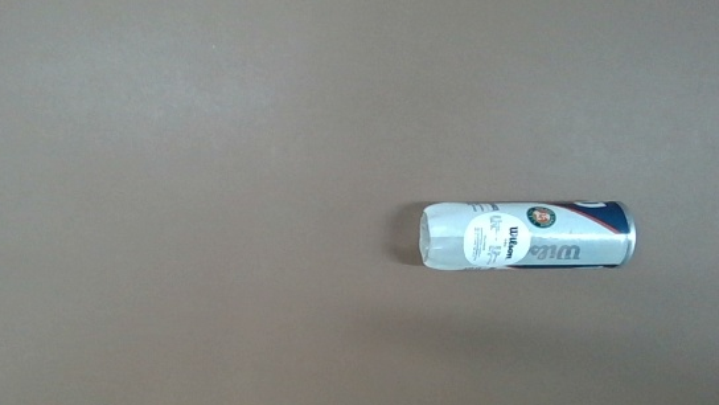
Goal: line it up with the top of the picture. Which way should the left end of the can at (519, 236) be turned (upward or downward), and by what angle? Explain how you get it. Ends: left (419, 238); right (635, 233)
Result: turn it 1 degree upward
